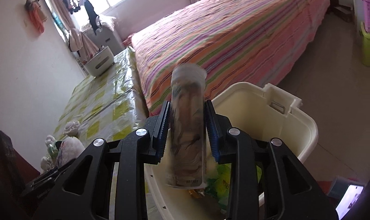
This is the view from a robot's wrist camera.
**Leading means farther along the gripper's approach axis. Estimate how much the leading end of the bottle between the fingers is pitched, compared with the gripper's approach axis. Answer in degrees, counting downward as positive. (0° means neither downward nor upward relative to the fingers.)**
-42

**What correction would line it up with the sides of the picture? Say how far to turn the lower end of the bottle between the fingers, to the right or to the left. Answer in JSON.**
{"turn": "none", "degrees": 0}

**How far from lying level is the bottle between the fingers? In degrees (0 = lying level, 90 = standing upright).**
22 degrees

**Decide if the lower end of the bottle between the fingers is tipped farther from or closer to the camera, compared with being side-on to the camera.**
closer

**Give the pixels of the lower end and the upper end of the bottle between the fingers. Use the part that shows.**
(186,188) and (187,63)

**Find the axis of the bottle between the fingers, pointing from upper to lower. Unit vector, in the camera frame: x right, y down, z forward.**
x=-0.01, y=0.95, z=-0.31

